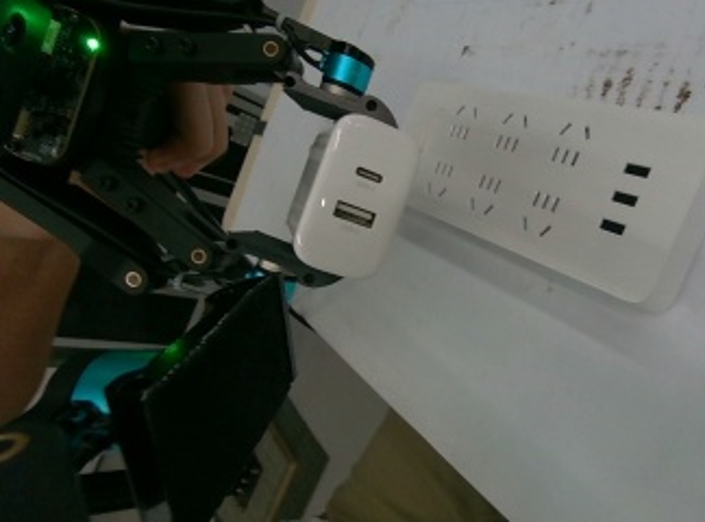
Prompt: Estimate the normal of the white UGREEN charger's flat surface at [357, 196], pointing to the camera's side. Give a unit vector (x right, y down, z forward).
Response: [0.03, 0.15, -0.99]

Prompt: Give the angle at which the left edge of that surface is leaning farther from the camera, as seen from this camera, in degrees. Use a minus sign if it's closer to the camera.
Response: -2

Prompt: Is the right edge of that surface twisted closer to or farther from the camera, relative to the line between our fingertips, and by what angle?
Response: Farther by 14°

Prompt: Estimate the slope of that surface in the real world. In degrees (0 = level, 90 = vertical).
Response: 60°

